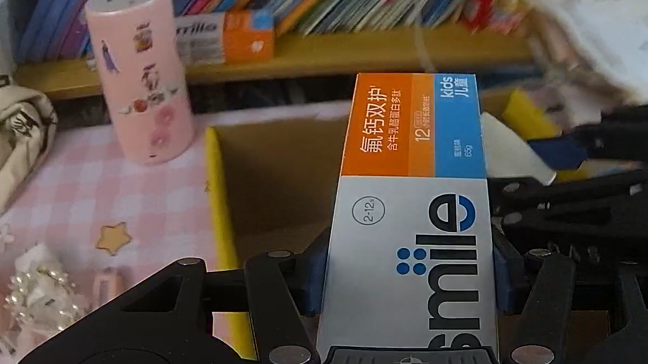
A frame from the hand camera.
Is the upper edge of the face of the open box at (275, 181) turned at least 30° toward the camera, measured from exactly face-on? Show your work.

Normal (right, down, forward): [0.26, 0.71, -0.66]
Result: yes

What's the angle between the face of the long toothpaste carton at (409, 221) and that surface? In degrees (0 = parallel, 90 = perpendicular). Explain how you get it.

Normal (right, down, forward): [-0.17, -0.53, -0.83]
Other normal: [0.26, 0.71, -0.66]
Result: 83°

